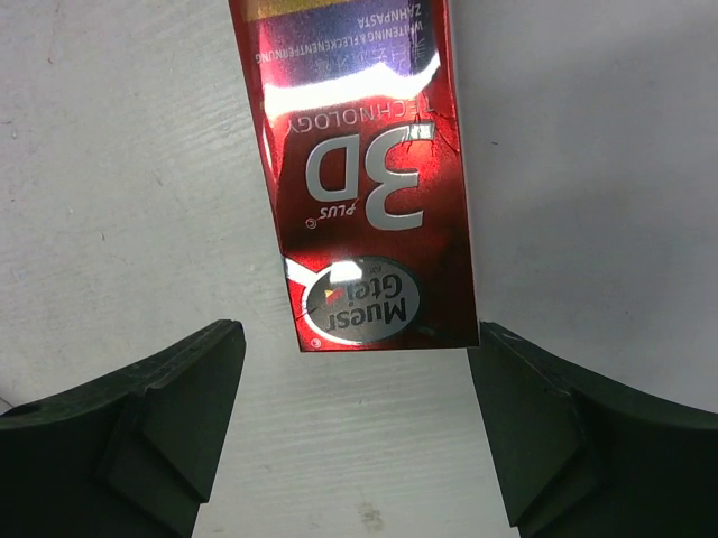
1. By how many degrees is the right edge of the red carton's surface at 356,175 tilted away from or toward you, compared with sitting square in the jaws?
Toward by 10 deg.
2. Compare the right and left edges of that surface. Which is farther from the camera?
Left.
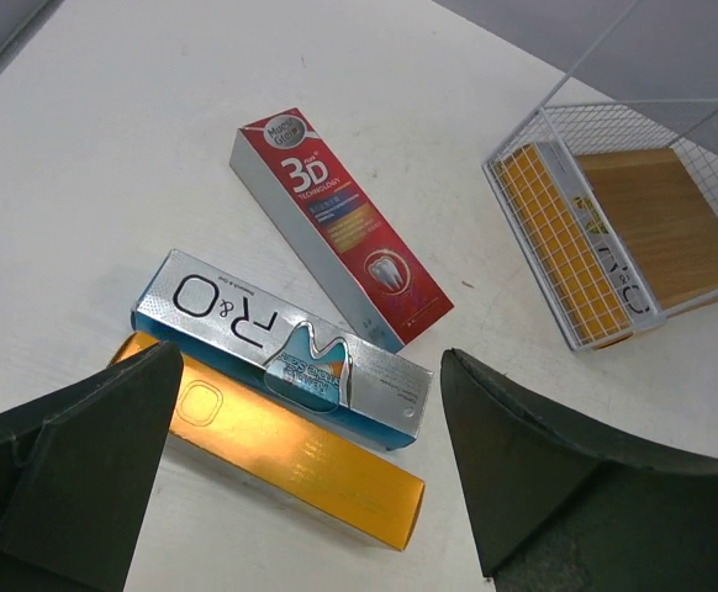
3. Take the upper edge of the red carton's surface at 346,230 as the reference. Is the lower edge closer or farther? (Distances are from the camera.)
Closer.
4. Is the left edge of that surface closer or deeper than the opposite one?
Closer.
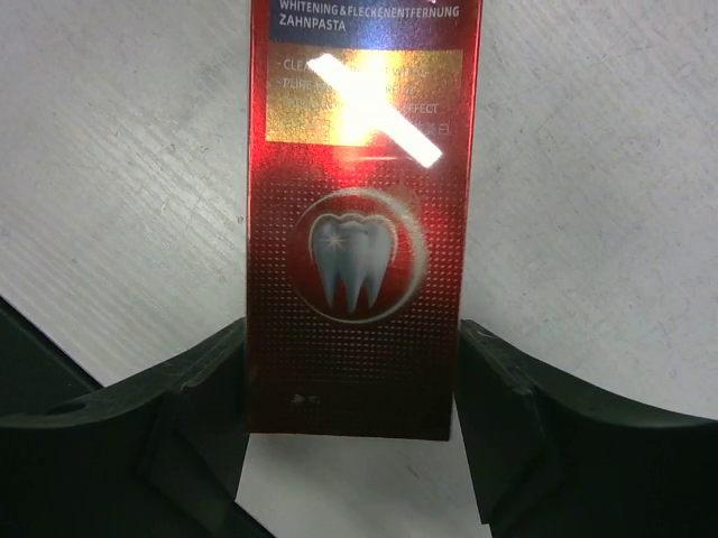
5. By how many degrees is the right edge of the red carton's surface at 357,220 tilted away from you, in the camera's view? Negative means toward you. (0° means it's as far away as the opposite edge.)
0
